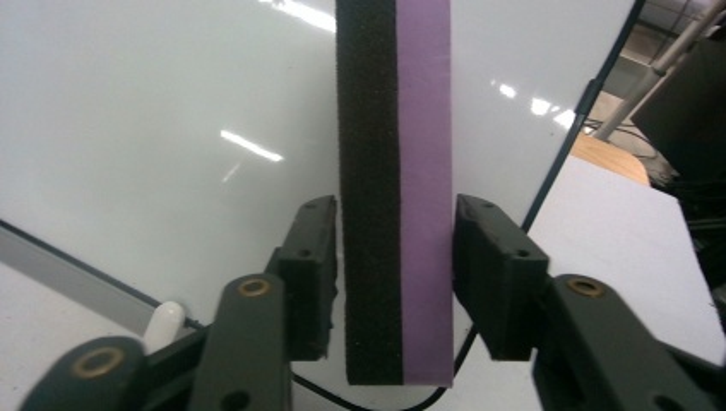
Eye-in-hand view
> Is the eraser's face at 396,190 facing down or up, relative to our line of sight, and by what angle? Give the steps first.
Normal (right, down, forward): [0.02, 0.11, -0.99]
Result: 4 degrees down.
